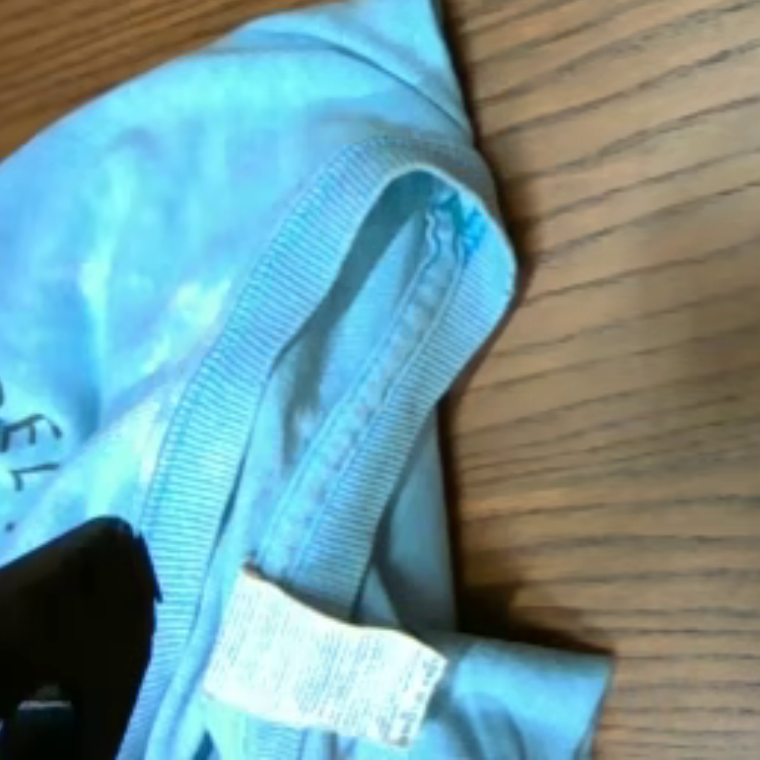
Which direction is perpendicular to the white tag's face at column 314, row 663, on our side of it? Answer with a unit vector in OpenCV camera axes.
[-0.24, 0.16, -0.96]
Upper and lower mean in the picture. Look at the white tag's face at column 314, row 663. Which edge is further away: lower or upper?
the lower edge
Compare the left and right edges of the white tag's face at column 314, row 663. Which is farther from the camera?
the left edge
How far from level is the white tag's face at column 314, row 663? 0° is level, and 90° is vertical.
15 deg
